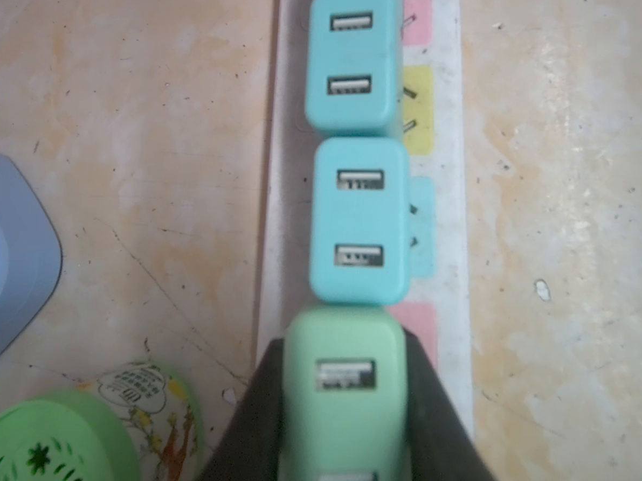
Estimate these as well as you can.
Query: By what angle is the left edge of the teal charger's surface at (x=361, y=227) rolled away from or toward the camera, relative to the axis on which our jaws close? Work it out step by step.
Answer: Normal (right, down, forward): (-0.20, 0.01, -0.98)
Line between the fingertips: (1.00, 0.00, -0.06)
Result: 8° away from the camera
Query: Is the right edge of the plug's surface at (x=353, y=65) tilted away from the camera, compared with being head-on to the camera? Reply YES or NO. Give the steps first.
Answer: Normal (right, down, forward): (-0.23, 0.01, -0.97)
Result: NO
